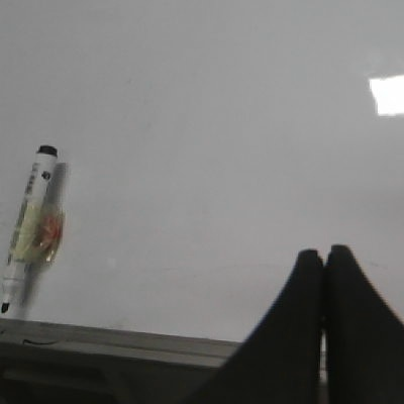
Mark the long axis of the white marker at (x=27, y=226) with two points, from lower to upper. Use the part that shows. (x=5, y=312) and (x=48, y=145)
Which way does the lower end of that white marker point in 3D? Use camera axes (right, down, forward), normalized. (-0.15, 0.98, -0.14)
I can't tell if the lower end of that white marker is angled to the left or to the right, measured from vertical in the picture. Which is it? to the left
